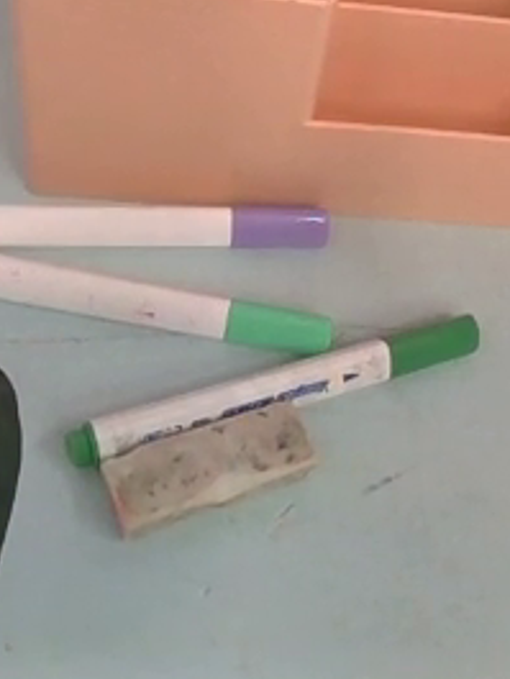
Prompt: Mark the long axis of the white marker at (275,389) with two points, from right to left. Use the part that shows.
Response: (480,334) and (66,445)

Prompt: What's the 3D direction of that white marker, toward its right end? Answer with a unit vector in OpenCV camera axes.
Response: [0.93, -0.23, 0.29]

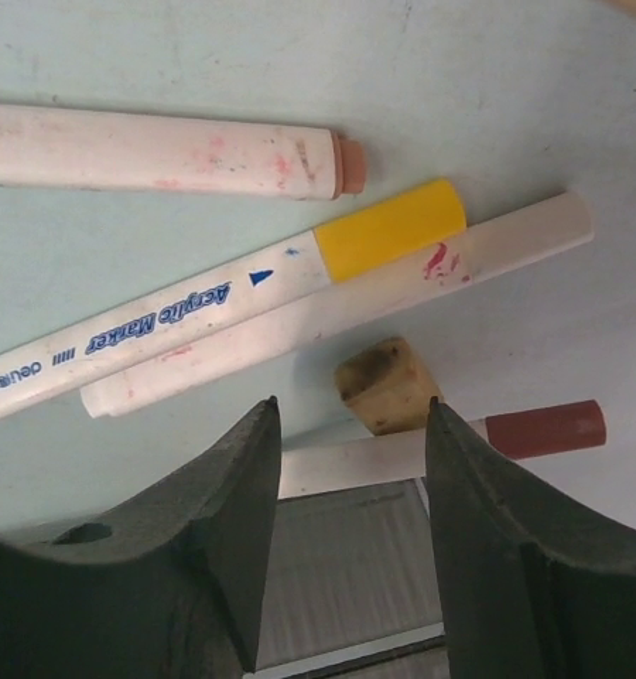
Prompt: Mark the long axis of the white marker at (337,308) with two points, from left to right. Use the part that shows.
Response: (84,406) and (588,212)

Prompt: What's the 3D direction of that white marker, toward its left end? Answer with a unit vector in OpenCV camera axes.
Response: [-0.93, 0.36, 0.06]

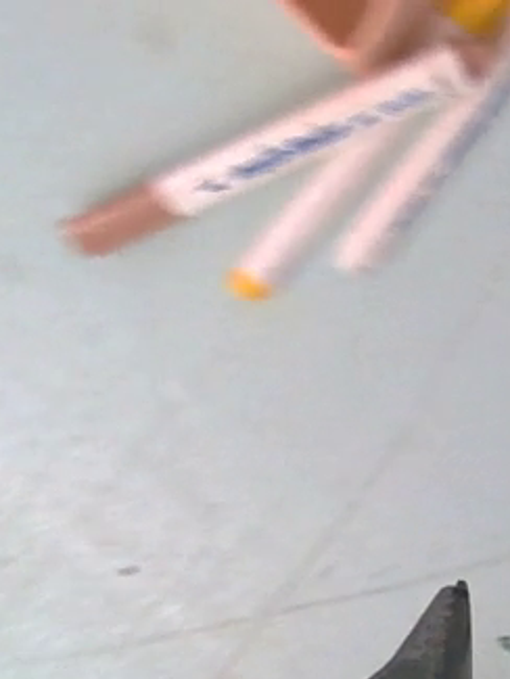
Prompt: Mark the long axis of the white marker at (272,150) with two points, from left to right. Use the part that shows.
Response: (73,243) and (467,61)

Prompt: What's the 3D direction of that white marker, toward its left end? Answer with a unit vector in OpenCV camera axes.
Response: [-0.84, 0.37, 0.38]

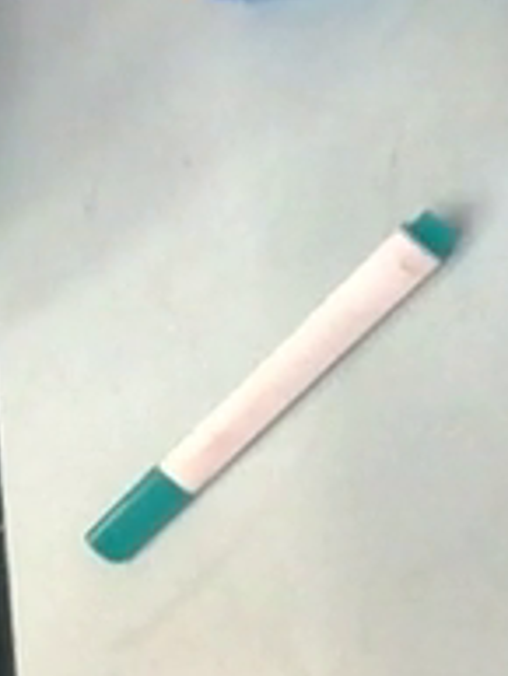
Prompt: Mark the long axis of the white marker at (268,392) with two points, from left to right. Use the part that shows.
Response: (100,555) and (445,219)

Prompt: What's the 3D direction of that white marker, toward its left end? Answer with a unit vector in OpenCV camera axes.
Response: [-0.67, 0.70, 0.23]

